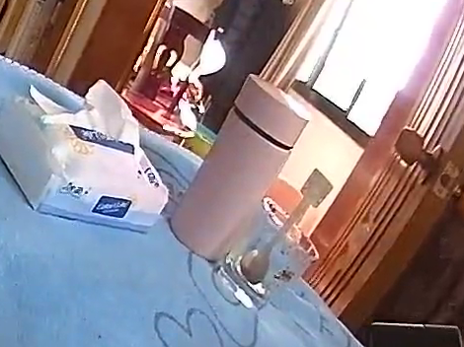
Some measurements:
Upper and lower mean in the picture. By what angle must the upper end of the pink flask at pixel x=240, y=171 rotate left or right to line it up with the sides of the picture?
Turn it 29 degrees left
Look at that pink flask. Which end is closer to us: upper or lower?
The upper end
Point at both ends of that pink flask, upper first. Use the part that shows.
x=283, y=89 and x=192, y=252
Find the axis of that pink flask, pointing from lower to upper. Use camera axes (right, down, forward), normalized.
(0.51, -0.82, -0.27)
